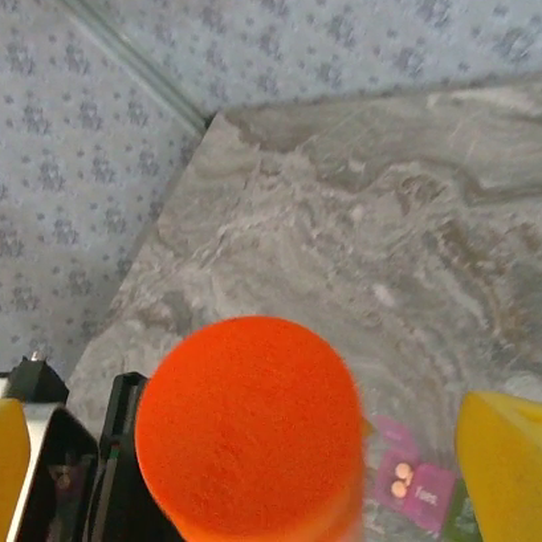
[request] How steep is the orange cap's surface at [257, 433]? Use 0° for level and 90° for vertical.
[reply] 29°
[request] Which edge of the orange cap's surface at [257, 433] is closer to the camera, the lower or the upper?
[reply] Lower
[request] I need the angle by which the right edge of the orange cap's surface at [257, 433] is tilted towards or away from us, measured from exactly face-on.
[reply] Towards by 8°
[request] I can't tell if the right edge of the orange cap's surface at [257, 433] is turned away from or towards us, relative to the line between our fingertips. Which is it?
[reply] Towards
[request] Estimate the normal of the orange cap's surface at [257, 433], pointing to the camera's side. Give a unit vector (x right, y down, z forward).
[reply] [-0.11, -0.59, -0.80]
